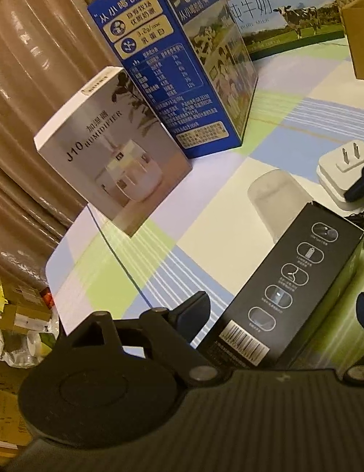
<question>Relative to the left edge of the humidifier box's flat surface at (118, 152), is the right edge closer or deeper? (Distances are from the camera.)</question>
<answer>deeper</answer>
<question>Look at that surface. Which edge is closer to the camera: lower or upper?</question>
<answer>the upper edge</answer>
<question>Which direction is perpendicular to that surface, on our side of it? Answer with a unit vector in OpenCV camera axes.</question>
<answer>(0.52, 0.42, -0.75)</answer>
